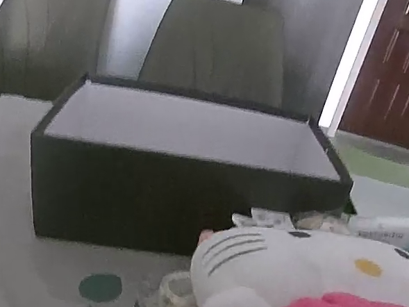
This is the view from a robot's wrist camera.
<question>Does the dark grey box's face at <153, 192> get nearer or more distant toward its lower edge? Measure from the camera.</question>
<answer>more distant</answer>
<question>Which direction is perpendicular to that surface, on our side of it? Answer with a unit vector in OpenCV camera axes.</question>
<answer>x=0.01, y=0.43, z=-0.90</answer>
